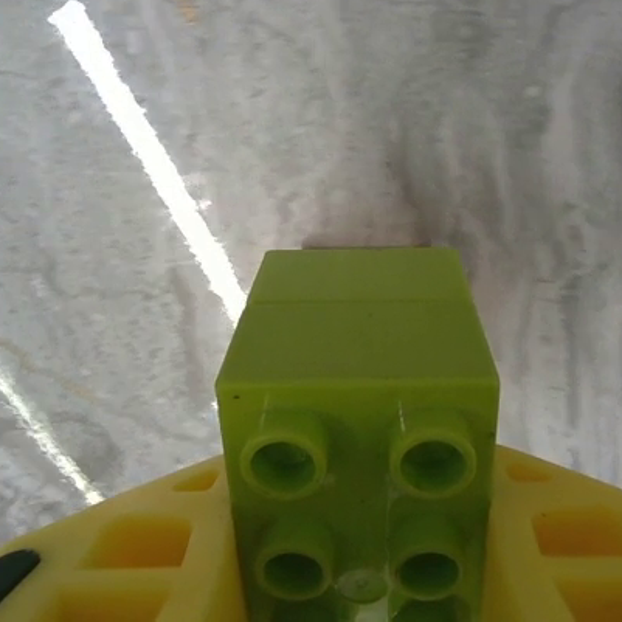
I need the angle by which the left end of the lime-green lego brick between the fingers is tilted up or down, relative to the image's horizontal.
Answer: Down by 1°
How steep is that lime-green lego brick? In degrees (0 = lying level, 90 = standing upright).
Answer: 4°
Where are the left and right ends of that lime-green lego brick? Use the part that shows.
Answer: x=248, y=279 and x=468, y=273
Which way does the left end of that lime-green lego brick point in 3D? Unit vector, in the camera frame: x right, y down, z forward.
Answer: (-1.00, 0.02, 0.08)
